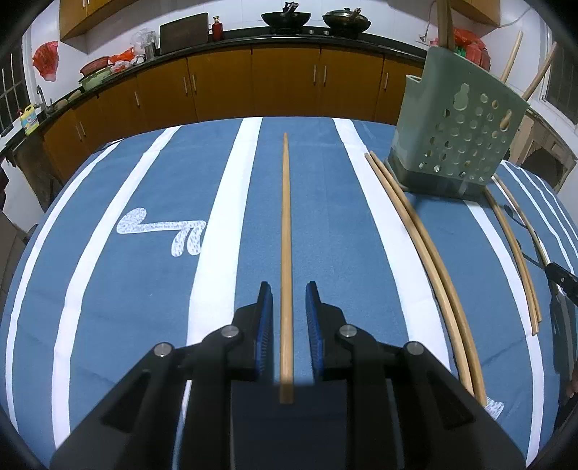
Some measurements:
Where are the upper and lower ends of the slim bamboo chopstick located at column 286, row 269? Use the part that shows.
column 286, row 132 and column 287, row 404
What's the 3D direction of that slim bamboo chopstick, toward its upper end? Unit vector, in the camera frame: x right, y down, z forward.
x=-0.01, y=-0.78, z=0.63
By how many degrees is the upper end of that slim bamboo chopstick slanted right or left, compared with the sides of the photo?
0°
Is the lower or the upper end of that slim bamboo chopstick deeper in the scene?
upper
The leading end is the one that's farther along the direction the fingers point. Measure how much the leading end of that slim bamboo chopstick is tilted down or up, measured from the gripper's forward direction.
36° up
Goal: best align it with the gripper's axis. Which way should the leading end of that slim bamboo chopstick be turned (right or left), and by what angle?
0°
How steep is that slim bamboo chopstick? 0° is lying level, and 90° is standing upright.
1°
